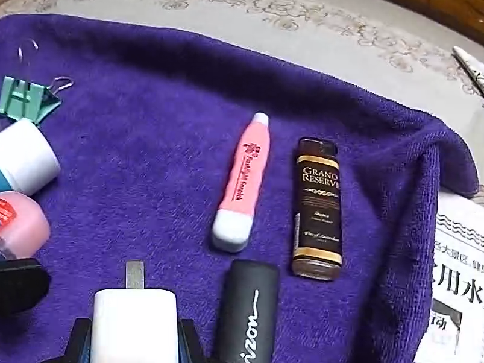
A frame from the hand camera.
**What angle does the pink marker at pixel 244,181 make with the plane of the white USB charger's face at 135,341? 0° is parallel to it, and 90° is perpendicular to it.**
6 deg

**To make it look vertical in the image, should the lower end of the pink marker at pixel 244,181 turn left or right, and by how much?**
Turn it right by 15 deg

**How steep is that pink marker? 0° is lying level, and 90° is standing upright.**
1 deg

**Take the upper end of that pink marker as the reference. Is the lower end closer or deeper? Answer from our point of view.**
Closer

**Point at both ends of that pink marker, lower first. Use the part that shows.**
224,250 and 261,112

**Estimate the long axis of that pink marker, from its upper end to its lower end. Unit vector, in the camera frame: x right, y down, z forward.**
(-0.21, 0.72, -0.67)

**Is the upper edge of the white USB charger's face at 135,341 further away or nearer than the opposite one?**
Further away

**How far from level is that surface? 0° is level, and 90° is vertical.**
6 deg

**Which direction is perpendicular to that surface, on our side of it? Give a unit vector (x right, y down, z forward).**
(0.19, -0.72, -0.67)

